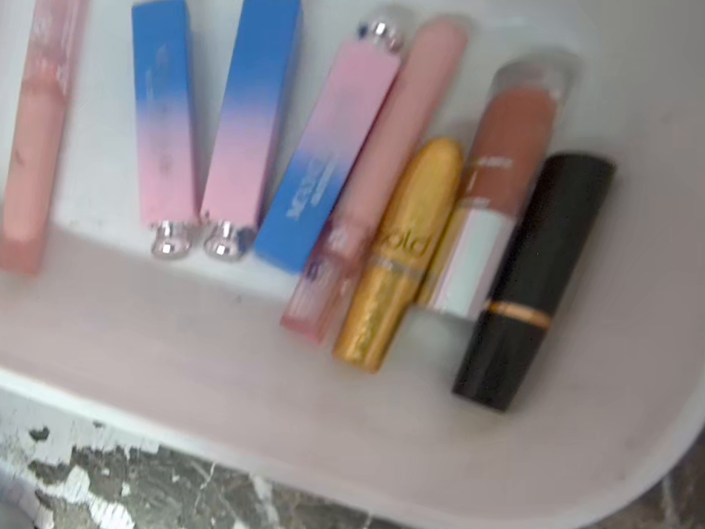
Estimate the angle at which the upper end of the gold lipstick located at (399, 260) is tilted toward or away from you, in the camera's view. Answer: away by 6 deg
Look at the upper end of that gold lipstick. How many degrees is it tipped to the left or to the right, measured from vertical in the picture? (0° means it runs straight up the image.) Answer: right by 22 deg
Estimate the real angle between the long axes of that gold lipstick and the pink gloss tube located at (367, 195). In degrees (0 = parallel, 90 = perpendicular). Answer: 6 deg
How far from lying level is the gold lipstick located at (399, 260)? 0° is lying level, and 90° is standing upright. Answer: 3 deg
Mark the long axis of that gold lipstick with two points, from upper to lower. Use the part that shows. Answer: (448, 138) and (356, 367)
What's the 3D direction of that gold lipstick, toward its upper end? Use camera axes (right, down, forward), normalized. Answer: x=0.34, y=-0.94, z=0.07
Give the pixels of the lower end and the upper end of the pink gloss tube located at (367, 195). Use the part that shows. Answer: (299, 335) and (454, 17)
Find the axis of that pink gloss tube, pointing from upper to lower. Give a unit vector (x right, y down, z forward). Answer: x=-0.43, y=0.89, z=-0.12
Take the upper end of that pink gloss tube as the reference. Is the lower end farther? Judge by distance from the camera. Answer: nope
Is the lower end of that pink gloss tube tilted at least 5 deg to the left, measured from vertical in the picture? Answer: yep
